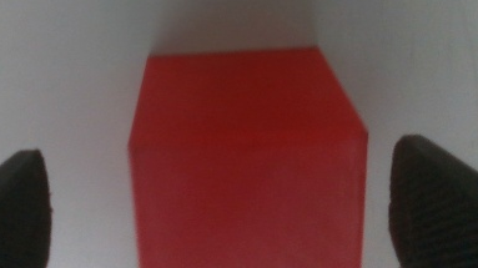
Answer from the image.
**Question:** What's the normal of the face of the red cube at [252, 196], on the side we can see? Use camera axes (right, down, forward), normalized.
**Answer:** [0.09, 0.42, -0.90]

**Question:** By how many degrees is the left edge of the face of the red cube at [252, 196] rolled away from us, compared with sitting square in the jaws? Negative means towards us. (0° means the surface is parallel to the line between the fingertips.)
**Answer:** -2

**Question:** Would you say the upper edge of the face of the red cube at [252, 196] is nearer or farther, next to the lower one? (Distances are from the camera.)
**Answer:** nearer

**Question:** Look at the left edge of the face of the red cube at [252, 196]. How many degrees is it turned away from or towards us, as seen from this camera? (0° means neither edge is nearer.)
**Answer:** towards by 8°

